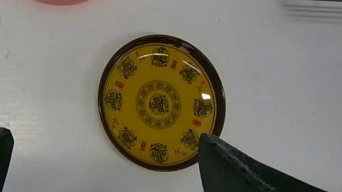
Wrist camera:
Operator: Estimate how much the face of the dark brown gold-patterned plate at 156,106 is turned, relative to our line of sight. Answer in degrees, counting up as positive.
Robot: 7
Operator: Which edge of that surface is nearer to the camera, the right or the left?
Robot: The left edge.
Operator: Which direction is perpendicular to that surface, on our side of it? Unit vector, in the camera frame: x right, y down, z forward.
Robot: (0.43, -0.15, -0.89)
